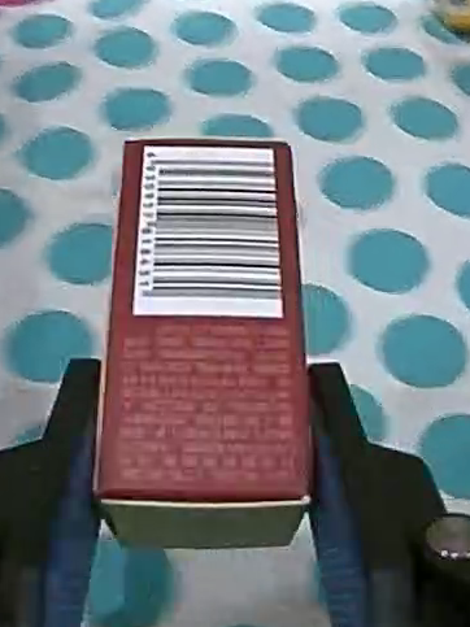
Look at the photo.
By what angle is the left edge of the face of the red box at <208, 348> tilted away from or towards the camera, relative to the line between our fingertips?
Away from the camera by 2°
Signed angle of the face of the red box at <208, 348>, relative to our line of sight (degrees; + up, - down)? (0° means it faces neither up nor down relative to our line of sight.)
28
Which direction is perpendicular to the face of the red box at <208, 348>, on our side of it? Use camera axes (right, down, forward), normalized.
[0.01, -0.50, -0.87]
